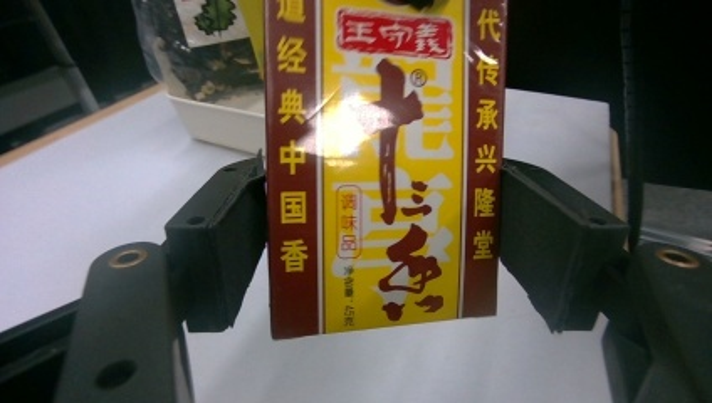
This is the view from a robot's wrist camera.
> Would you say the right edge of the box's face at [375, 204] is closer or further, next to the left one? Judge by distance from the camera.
further
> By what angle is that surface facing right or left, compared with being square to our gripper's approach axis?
right by 12°
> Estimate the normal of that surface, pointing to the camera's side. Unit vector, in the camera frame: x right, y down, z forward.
(0.19, -0.03, -0.98)
